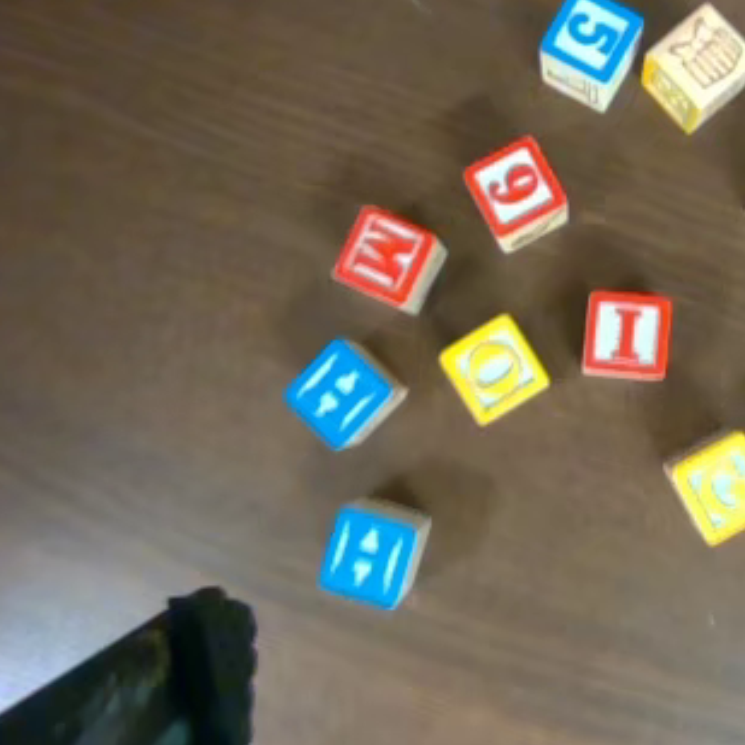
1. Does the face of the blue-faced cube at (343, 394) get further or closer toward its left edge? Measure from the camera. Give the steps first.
Normal (right, down, forward): x=-0.25, y=-0.03, z=-0.97
Result: further
